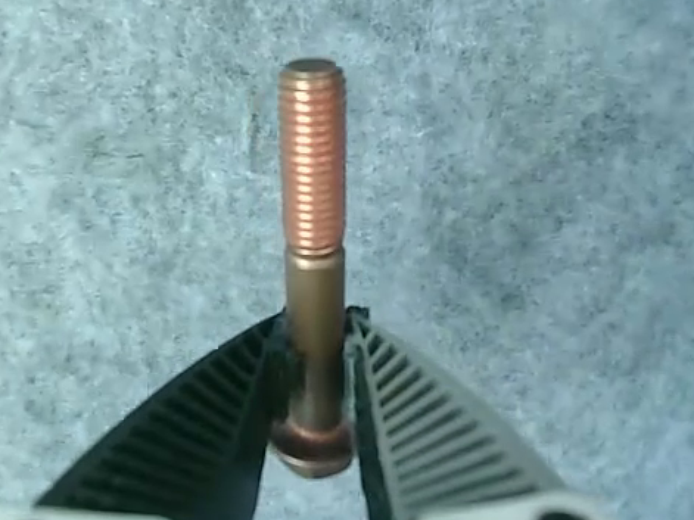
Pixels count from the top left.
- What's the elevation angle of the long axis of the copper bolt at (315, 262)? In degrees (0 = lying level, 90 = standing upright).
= 5°
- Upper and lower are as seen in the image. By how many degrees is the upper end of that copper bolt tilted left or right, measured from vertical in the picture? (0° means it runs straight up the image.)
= Left by 1°
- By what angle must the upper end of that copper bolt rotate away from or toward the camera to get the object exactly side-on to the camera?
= Turn it away from the camera by 28°
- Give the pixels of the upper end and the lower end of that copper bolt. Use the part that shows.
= (311, 59) and (320, 476)
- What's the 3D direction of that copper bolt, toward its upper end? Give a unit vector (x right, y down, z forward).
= (0.00, -0.91, -0.42)
